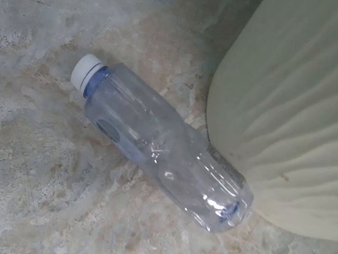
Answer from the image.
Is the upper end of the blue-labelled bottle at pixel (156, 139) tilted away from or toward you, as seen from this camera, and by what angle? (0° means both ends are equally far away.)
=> Away from me by 4 degrees
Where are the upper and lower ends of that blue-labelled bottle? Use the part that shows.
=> (78, 61) and (239, 223)
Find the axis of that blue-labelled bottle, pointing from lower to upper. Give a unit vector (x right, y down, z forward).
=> (-0.73, -0.68, 0.05)
